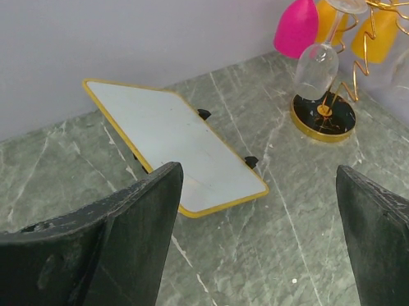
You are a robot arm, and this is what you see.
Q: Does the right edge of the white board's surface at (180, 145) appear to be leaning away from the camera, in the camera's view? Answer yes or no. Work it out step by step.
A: Normal (right, down, forward): (0.48, -0.75, -0.45)
Result: yes
